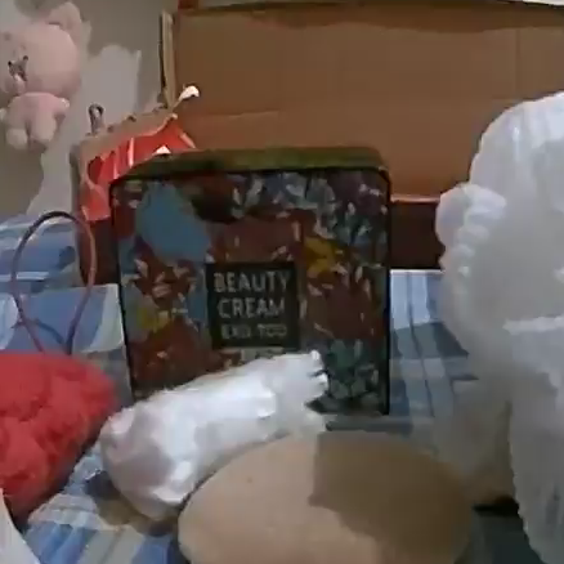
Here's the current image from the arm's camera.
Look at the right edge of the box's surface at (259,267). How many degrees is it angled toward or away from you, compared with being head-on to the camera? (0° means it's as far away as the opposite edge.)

7° toward

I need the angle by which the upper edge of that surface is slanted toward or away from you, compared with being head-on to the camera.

16° toward

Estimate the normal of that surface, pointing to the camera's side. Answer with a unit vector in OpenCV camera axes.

[-0.09, 0.28, -0.95]

